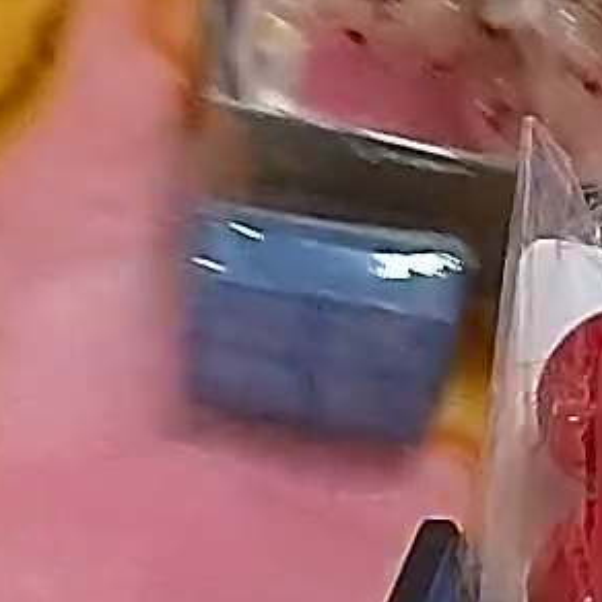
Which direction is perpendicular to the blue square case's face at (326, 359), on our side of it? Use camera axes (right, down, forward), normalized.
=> x=-0.14, y=0.61, z=-0.78
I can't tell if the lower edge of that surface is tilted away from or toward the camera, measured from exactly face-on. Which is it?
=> Away.
